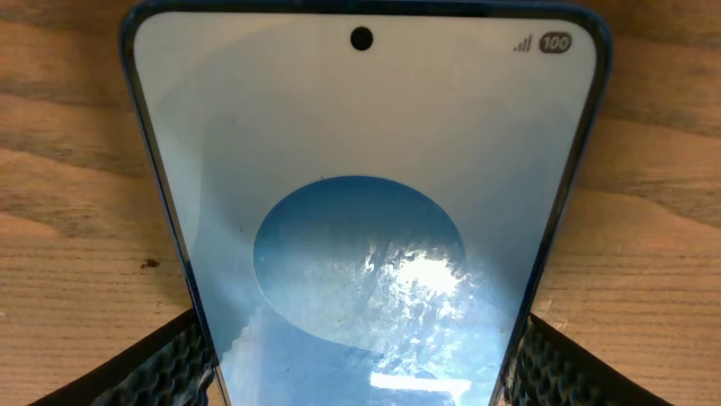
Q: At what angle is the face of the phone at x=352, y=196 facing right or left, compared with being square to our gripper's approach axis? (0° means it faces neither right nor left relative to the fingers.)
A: Left by 1 degree.
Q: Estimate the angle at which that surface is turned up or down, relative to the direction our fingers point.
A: Down by 2 degrees.
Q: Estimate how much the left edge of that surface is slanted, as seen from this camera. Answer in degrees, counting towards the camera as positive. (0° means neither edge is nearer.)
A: -3
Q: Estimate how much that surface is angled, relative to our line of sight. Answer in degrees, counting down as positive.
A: 27
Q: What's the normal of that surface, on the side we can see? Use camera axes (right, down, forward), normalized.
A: (-0.02, 0.46, -0.89)
